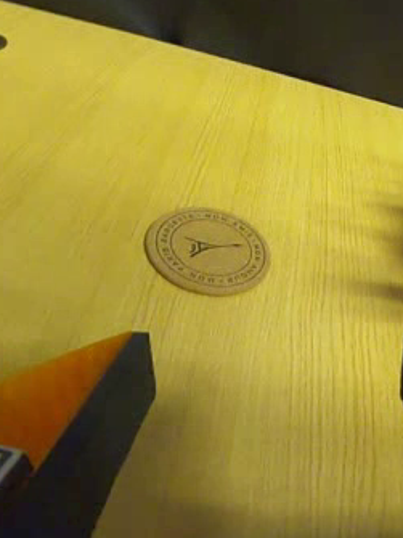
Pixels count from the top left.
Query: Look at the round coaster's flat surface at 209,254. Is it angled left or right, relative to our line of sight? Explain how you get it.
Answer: Normal (right, down, forward): [0.19, -0.62, -0.76]
Result: right
